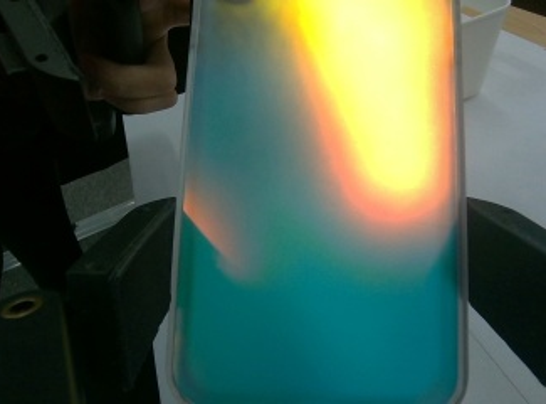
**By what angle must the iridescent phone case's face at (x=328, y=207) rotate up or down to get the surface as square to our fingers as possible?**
turn it down by 24 degrees

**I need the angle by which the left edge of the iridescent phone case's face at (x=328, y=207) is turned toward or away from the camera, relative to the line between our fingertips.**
away by 1 degree

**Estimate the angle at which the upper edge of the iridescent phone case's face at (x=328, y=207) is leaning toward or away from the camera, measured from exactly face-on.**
away by 6 degrees

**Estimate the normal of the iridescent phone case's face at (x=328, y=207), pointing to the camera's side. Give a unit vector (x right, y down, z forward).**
[-0.04, -0.11, -0.99]

